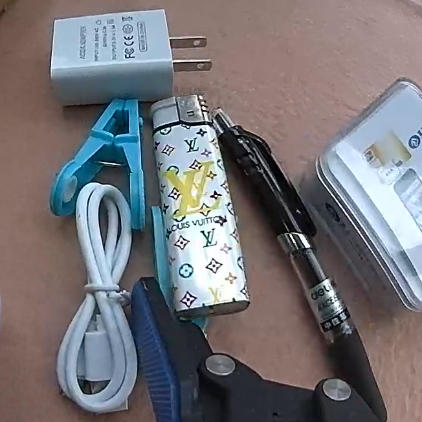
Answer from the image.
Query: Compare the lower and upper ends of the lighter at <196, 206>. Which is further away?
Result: The upper end.
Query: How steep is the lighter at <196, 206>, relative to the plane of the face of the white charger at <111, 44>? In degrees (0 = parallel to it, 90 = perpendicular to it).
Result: 11 degrees.
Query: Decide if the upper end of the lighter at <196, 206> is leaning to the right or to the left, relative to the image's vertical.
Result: To the left.
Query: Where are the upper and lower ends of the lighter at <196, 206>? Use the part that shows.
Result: <174, 97> and <211, 316>
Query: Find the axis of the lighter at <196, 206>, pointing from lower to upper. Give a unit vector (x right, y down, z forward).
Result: [-0.17, -0.86, 0.48]
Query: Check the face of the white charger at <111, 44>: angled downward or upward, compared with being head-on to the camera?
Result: Upward.
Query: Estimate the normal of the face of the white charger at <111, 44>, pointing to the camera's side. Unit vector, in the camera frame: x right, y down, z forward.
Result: [0.13, -0.31, -0.94]
